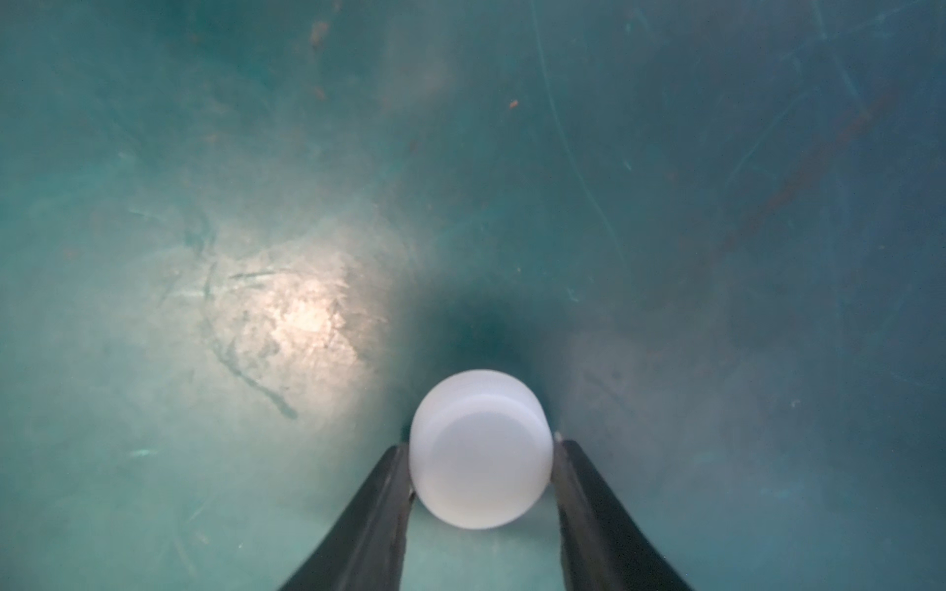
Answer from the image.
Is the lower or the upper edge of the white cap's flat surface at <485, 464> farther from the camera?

the lower edge

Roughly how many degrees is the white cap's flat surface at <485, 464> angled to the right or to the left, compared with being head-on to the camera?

6° to the right

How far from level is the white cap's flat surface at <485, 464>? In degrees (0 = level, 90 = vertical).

5°

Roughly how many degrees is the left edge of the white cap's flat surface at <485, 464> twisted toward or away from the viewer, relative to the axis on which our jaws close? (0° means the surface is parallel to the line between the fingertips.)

3° toward the viewer

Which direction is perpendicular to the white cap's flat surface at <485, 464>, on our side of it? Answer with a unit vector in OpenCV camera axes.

x=0.05, y=0.15, z=-0.99

